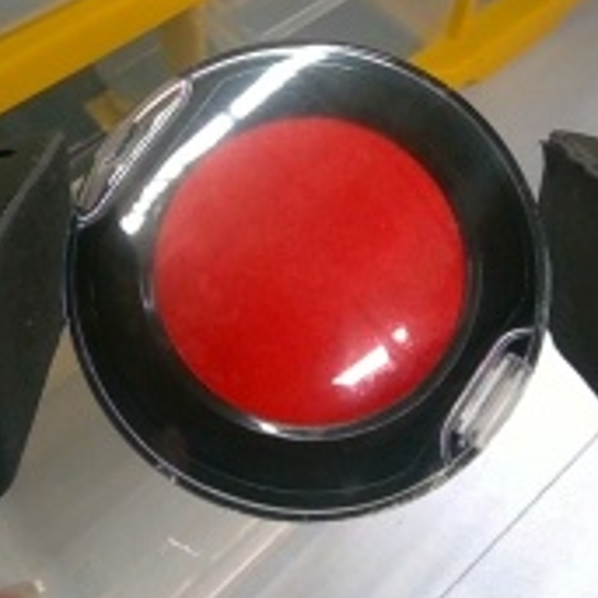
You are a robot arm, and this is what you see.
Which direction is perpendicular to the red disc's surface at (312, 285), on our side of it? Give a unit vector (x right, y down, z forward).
[0.08, -0.09, -0.99]
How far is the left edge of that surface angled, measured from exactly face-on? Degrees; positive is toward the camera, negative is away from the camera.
6
